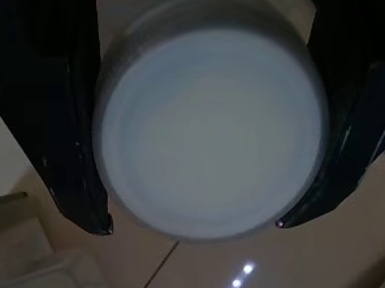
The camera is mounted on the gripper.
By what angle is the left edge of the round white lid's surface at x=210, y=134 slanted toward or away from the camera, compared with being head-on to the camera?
6 degrees toward the camera

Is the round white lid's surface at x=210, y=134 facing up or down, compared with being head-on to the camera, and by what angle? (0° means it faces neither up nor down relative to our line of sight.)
24 degrees down

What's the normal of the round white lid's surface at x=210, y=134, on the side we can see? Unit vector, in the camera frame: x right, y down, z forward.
x=0.06, y=0.42, z=-0.90

